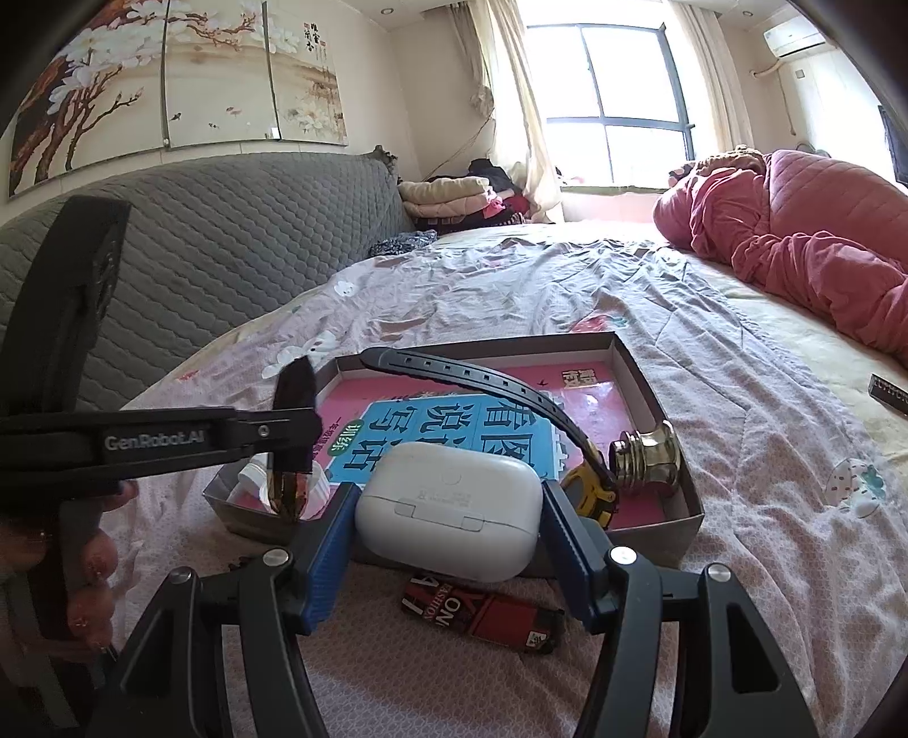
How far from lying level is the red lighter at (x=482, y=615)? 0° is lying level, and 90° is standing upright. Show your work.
Ends: right (x=562, y=635); left (x=404, y=588)
Axis, left to right (right, down, forward): x=0.89, y=0.05, z=-0.45
Up: x=-0.17, y=-0.87, z=-0.47
Result: 1 degree
